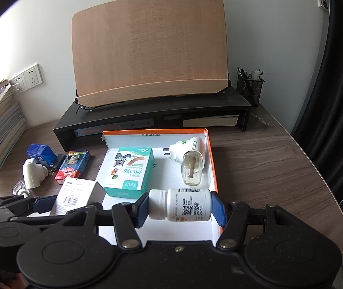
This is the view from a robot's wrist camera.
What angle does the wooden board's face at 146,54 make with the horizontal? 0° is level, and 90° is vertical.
75°
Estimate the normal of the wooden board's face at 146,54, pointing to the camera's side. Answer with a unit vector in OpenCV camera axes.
x=0.07, y=0.42, z=-0.90
